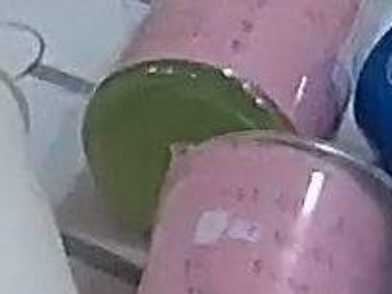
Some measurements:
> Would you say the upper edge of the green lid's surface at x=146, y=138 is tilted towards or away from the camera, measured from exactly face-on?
towards the camera
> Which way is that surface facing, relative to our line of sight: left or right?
left
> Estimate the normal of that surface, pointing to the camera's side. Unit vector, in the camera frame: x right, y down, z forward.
x=-0.37, y=0.54, z=-0.76
